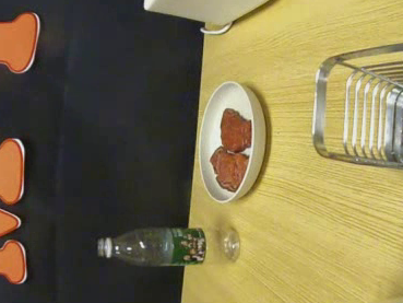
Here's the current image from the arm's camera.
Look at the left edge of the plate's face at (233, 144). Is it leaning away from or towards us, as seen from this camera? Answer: Away.
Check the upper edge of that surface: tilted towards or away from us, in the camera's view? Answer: Away.
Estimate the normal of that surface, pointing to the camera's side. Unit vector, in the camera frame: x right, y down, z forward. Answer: (-0.92, -0.10, -0.38)
